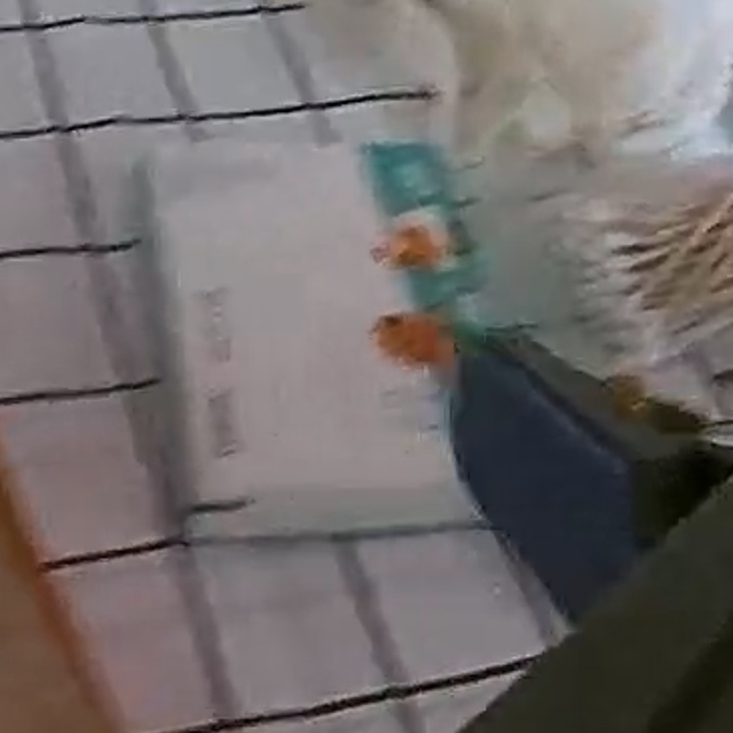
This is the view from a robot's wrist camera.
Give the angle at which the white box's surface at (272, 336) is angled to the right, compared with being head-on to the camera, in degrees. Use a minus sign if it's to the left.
12
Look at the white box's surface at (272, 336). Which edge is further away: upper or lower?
upper
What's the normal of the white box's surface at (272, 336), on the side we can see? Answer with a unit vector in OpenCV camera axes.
[0.20, -0.63, -0.75]
